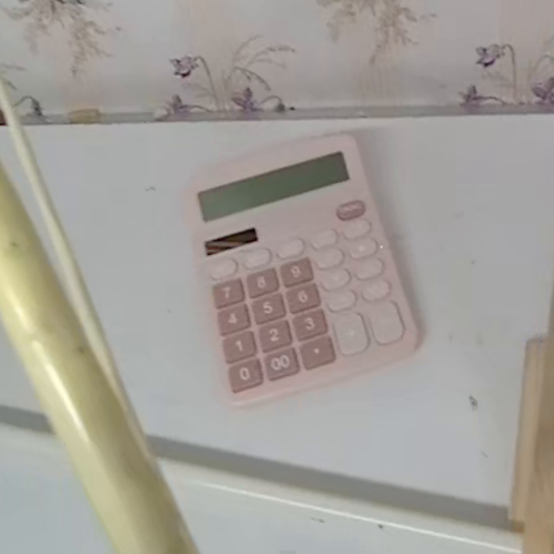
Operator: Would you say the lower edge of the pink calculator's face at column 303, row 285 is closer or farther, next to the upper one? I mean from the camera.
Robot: closer
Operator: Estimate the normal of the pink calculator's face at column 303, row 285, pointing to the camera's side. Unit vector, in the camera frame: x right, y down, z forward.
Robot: (-0.15, -0.46, -0.88)
